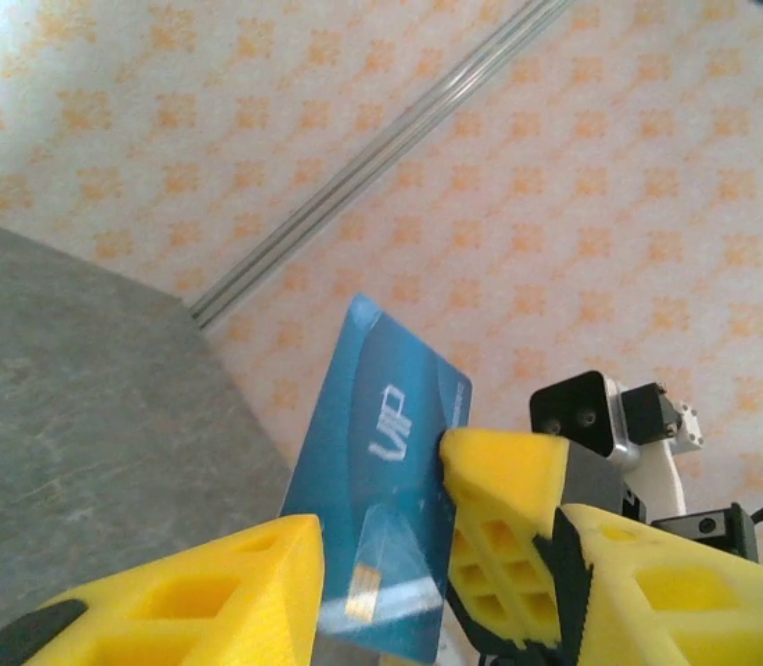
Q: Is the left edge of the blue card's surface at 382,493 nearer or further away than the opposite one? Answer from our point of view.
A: Nearer.
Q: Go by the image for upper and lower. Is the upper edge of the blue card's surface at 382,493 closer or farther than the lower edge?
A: Farther.
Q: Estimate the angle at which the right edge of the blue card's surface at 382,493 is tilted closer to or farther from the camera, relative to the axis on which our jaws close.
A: Farther by 49 deg.
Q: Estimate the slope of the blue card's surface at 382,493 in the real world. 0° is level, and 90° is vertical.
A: 35 deg.
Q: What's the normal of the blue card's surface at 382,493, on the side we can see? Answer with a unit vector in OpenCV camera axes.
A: [0.67, -0.35, -0.65]
